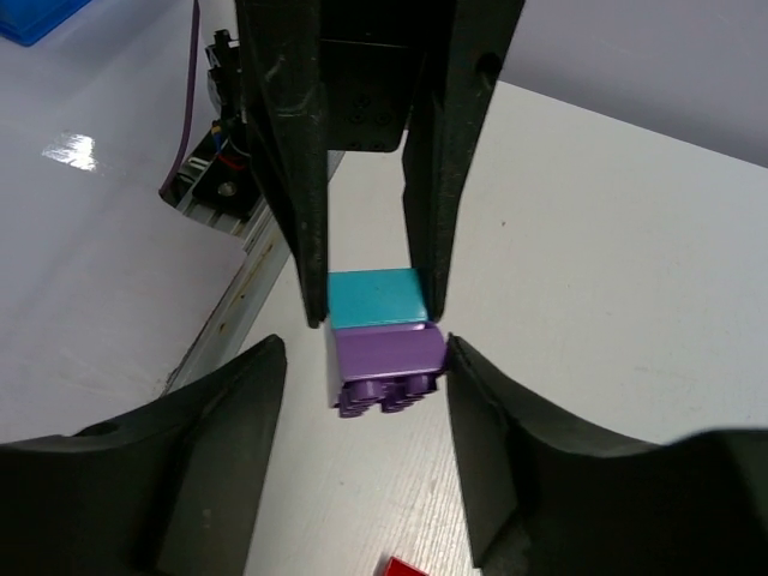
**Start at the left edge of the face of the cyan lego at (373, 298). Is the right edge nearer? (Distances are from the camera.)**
No

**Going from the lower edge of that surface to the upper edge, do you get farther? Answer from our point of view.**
Yes

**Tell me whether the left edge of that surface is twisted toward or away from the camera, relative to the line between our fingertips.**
Toward the camera

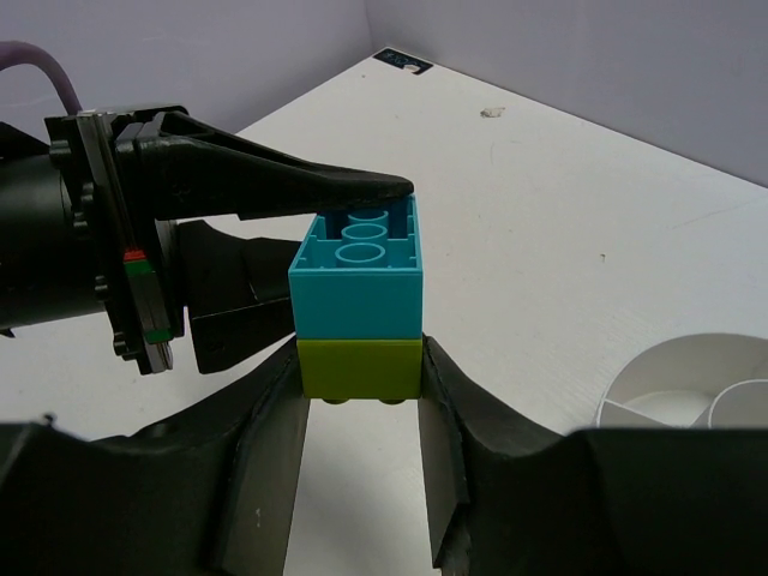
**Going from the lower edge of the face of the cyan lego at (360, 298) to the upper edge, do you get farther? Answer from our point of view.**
No

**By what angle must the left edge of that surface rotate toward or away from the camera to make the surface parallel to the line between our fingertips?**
Turn it away from the camera by 1°

